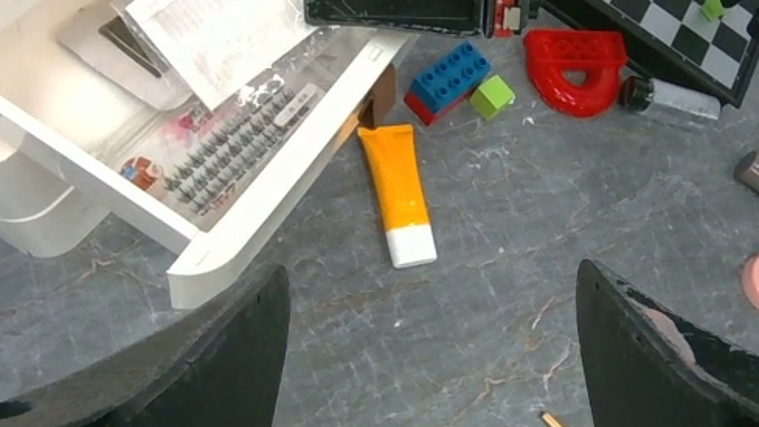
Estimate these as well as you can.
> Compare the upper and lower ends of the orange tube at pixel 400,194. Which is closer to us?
The lower end
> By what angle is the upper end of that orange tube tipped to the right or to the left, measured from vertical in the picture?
13° to the left
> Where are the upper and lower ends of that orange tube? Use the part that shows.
384,123 and 415,264
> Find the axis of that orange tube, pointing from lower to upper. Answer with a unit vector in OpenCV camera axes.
x=-0.19, y=-0.92, z=0.35
